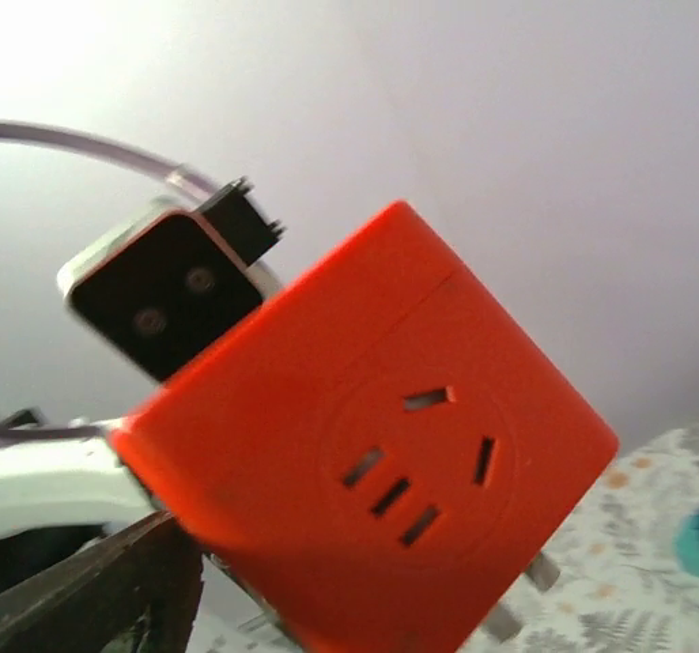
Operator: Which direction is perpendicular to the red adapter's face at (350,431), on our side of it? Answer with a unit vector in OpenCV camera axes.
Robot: [0.15, -0.15, -0.98]
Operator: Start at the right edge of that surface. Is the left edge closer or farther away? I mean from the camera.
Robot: Closer
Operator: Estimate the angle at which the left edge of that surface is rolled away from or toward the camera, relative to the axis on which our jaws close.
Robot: Toward the camera by 22°
